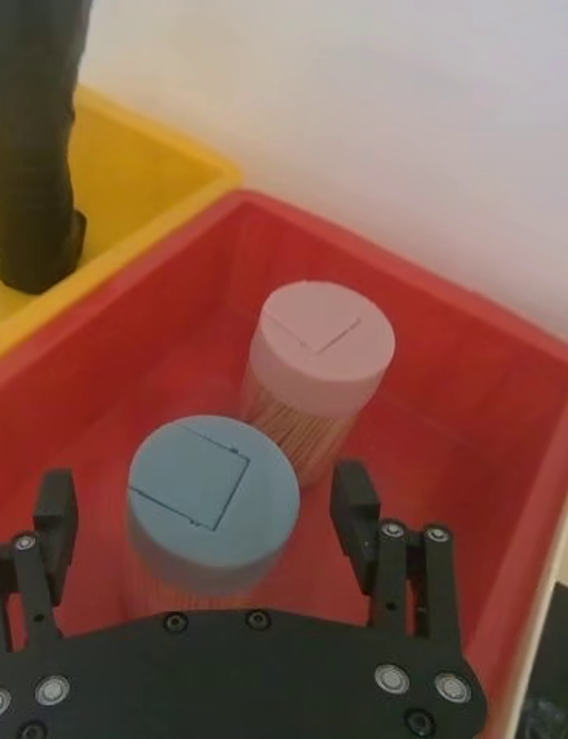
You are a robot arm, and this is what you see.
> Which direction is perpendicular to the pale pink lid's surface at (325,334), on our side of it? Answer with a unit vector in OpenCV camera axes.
(0.22, -0.59, -0.78)
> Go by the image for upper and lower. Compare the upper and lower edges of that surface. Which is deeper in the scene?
upper
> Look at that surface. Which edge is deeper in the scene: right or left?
right
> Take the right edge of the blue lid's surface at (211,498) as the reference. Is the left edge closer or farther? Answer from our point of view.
closer
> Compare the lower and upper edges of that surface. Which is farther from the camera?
upper
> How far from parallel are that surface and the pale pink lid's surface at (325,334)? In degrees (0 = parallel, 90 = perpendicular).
2 deg
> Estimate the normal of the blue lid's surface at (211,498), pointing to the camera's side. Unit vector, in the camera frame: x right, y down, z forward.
(0.25, -0.59, -0.77)
